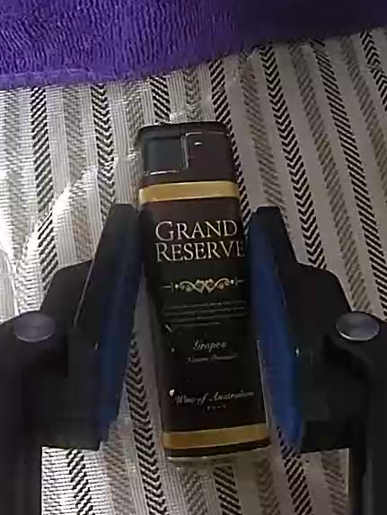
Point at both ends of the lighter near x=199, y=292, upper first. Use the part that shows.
x=182, y=122 and x=217, y=460
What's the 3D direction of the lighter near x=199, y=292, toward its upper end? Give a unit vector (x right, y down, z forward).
[-0.10, -0.99, 0.14]
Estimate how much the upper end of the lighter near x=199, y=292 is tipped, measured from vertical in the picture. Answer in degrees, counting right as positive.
-6
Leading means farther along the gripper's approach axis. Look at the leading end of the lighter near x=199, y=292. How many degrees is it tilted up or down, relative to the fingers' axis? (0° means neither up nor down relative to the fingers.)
up by 48 degrees
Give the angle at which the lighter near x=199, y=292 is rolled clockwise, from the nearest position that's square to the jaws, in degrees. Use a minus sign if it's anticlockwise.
-7
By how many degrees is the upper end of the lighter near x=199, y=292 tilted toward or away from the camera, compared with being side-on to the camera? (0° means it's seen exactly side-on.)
away by 5 degrees
